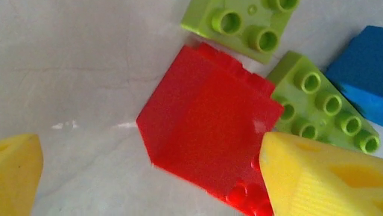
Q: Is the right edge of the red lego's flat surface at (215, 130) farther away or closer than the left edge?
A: farther away
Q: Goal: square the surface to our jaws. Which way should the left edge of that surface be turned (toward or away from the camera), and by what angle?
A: turn it away from the camera by 10°
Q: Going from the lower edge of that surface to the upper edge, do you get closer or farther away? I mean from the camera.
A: closer
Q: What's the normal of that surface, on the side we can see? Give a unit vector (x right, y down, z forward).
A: x=0.31, y=0.33, z=-0.89
